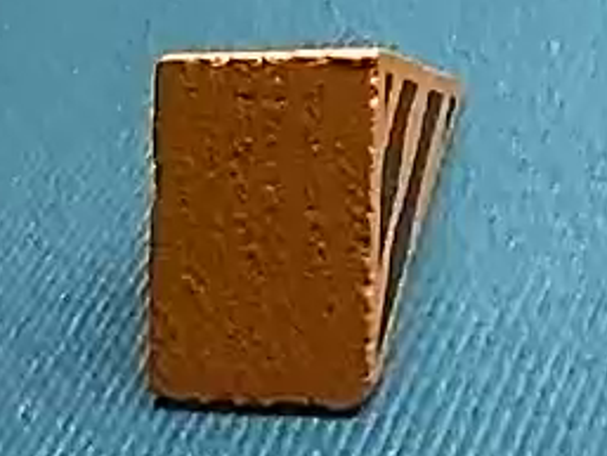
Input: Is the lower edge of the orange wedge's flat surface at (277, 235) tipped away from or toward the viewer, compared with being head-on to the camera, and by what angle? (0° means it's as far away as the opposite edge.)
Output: 0 degrees
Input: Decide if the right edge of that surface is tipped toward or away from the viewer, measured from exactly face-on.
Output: toward
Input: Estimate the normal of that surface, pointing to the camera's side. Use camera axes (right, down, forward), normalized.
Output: (-0.35, 0.00, -0.94)
